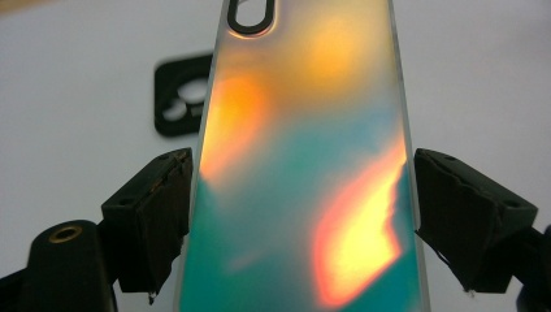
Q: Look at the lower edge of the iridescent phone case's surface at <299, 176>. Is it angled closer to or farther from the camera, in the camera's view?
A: Closer to the camera.
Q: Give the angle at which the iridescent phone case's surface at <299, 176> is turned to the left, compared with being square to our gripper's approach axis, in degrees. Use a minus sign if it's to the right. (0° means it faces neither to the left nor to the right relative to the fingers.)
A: 8
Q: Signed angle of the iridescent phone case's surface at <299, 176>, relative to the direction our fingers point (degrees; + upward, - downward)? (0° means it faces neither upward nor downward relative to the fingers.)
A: 37
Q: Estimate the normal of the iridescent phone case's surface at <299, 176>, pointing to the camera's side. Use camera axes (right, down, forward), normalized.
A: (-0.11, -0.33, -0.94)
